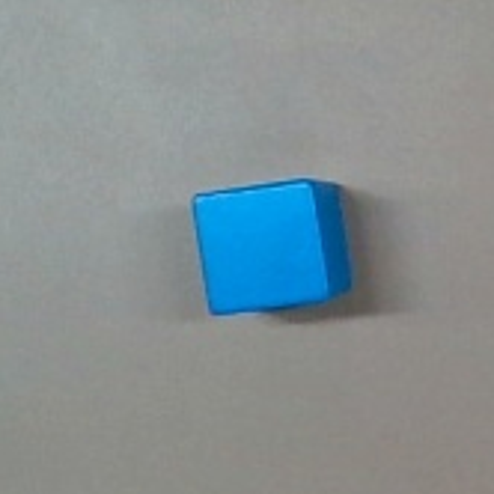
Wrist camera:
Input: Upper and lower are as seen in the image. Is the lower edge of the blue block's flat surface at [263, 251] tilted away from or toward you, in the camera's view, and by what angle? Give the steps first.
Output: Normal (right, down, forward): x=-0.28, y=0.06, z=-0.96
Result: Away by 4°
